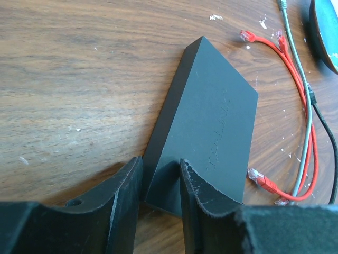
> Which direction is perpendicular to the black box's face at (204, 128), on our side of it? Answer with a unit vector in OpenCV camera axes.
x=0.56, y=-0.19, z=-0.81
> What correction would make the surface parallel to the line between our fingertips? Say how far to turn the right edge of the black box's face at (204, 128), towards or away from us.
Turn it 34 deg towards us
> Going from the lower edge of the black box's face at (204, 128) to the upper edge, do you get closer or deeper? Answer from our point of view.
Deeper
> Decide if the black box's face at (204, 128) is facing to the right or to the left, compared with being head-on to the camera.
Right
